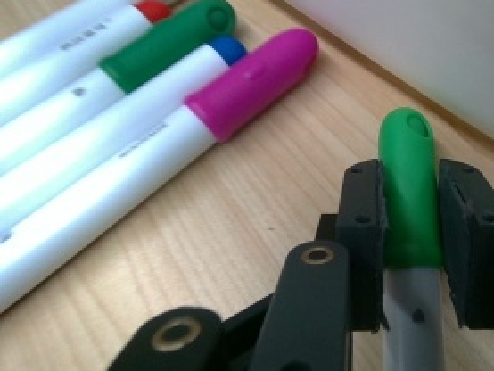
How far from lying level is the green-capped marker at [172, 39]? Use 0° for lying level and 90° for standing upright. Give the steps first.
Ends: left [112, 79]; right [229, 3]
Axis, right to left (right, down, forward): [-0.74, 0.67, -0.07]
Up: [-0.30, -0.40, -0.87]
Result: 1°
